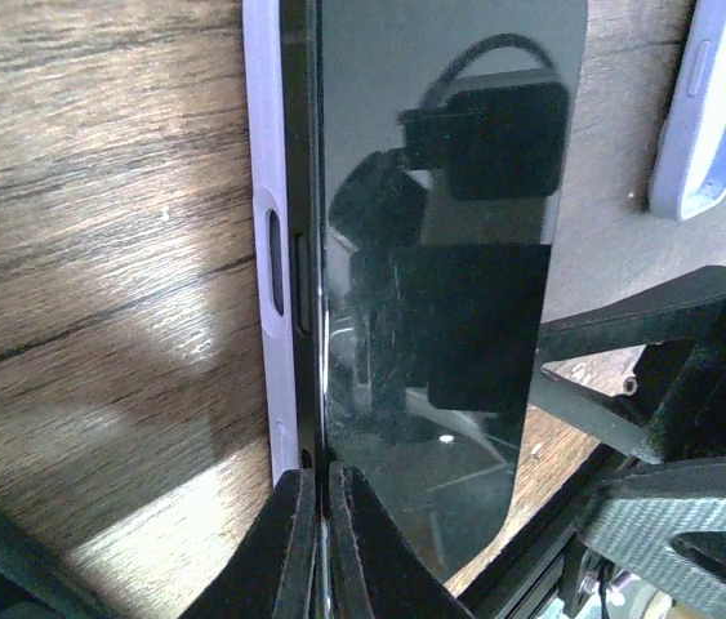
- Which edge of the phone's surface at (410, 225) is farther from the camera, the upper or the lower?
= Lower.
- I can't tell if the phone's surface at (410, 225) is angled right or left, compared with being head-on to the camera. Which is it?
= Right.
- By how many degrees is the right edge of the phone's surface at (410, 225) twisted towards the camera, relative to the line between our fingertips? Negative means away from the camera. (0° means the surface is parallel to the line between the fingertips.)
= -33
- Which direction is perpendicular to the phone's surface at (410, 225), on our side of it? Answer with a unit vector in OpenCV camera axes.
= (0.61, 0.32, -0.73)
